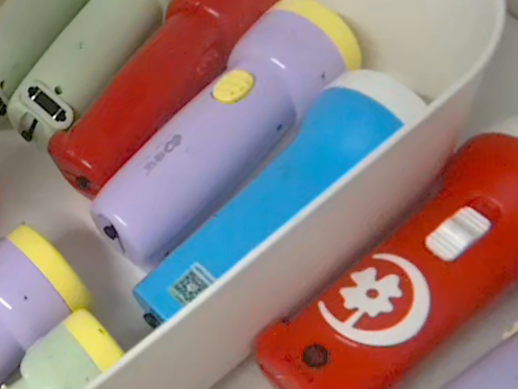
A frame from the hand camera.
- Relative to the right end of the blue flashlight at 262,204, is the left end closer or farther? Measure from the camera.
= Closer.
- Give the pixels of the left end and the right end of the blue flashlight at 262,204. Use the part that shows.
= 142,314 and 399,78
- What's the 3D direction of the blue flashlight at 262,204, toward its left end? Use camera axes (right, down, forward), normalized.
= x=-0.71, y=0.66, z=-0.27
